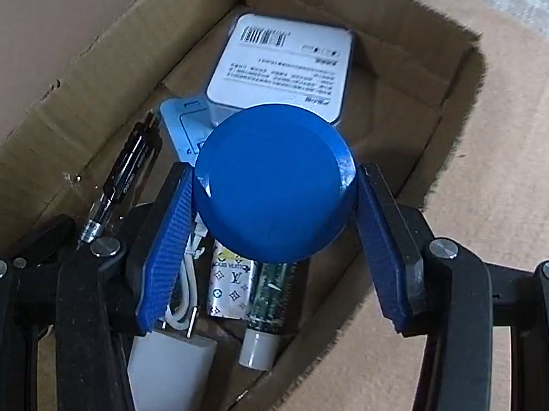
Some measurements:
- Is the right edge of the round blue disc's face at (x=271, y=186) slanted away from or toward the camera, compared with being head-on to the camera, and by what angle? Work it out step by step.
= Normal (right, down, forward): x=-0.04, y=0.05, z=-1.00
Result: toward the camera by 3°
